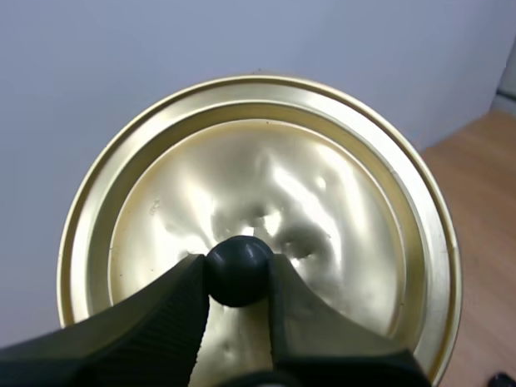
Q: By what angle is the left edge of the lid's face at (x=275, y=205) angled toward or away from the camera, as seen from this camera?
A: Away by 5°
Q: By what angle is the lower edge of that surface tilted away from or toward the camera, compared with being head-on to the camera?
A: Toward by 3°
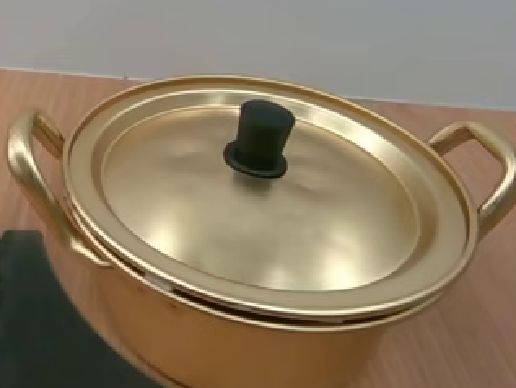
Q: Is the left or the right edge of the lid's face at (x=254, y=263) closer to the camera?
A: Left
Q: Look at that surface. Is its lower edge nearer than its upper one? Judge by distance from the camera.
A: Yes
